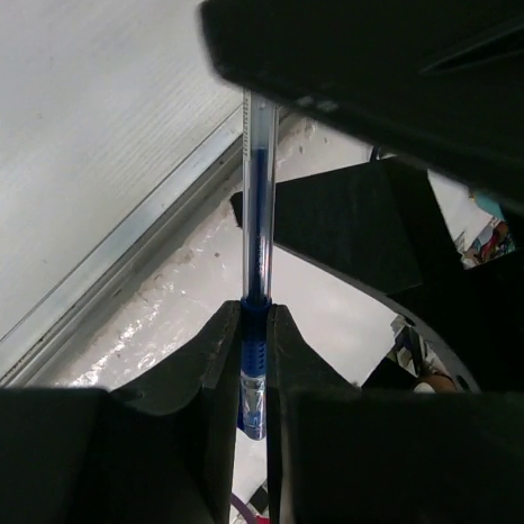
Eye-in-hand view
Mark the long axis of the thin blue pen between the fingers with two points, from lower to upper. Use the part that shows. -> (252, 440) and (261, 91)
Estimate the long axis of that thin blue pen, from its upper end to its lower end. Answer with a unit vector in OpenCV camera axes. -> x=-0.03, y=0.88, z=0.48
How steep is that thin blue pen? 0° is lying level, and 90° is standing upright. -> 7 degrees
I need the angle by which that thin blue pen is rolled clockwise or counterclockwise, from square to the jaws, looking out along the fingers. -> 2 degrees CW
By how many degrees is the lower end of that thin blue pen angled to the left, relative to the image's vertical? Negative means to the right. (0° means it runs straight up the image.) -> 2
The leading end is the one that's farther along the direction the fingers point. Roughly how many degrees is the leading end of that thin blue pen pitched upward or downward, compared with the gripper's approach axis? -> 68 degrees up
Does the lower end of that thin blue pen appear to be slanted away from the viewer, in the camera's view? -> yes
